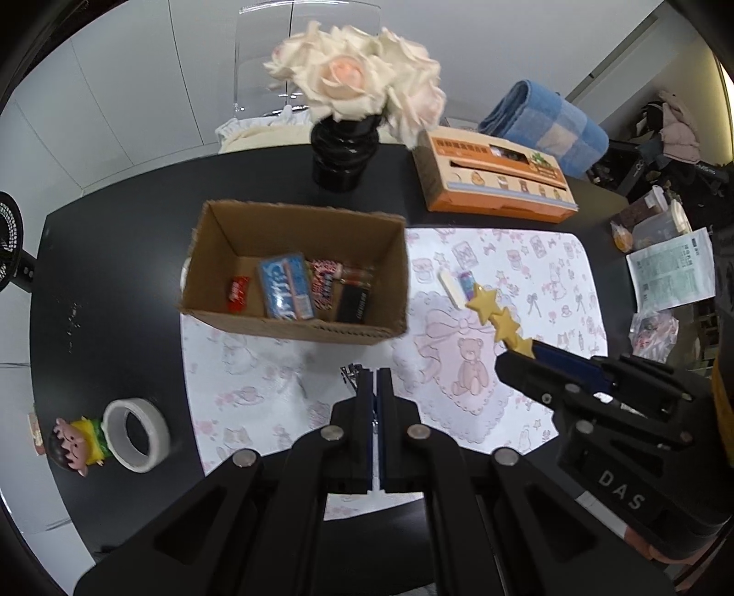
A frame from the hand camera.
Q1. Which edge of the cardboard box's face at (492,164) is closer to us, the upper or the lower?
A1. lower

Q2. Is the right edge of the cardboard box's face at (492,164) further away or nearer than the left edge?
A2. further away

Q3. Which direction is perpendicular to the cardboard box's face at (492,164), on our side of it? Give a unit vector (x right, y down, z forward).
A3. (0.20, -0.20, -0.96)

